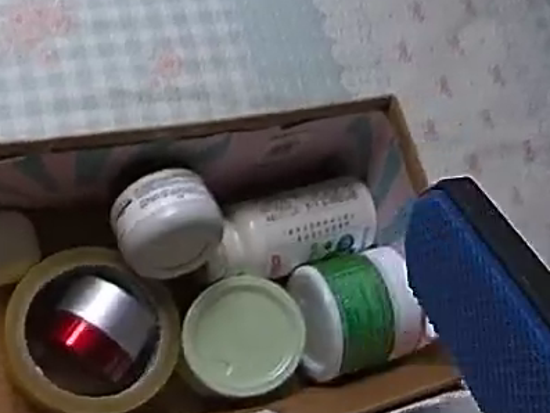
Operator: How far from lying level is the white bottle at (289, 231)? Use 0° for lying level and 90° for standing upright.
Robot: 3°
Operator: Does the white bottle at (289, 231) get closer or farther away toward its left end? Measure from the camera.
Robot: closer
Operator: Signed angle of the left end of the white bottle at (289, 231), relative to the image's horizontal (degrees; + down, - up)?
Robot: 18
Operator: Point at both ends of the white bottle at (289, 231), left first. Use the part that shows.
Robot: (204, 259) and (374, 202)
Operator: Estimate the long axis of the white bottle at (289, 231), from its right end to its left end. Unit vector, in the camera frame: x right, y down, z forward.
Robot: [-0.90, 0.28, -0.33]
